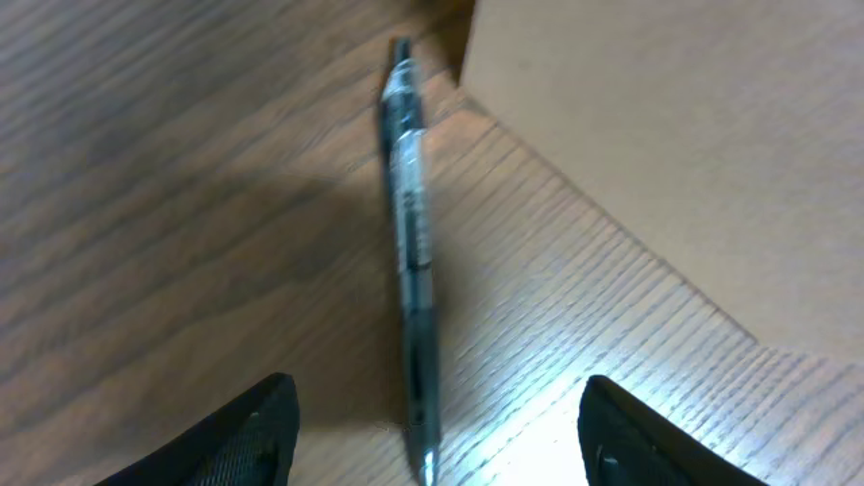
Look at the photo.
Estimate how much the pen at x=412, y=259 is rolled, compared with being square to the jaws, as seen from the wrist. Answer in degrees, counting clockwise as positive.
-6
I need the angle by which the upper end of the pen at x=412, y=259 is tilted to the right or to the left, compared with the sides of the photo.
4 deg to the left
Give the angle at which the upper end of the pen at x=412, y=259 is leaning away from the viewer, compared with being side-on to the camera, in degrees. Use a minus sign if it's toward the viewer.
4
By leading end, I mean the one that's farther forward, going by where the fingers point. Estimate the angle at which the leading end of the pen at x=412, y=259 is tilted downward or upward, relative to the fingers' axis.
59 deg upward
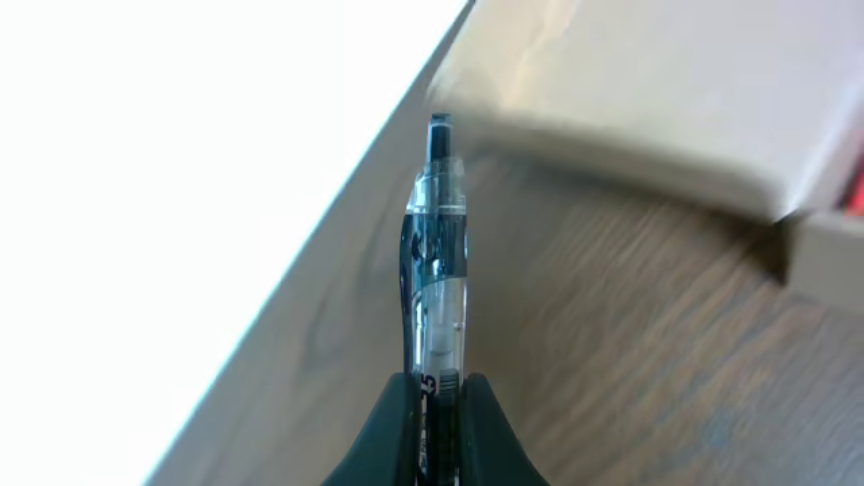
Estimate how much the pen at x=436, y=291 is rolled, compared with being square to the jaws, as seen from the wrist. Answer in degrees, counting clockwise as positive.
0
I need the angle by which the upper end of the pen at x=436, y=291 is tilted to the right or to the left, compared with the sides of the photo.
0 deg
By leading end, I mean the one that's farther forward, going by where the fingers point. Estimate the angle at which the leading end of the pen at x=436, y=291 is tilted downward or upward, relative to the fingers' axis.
53 deg upward
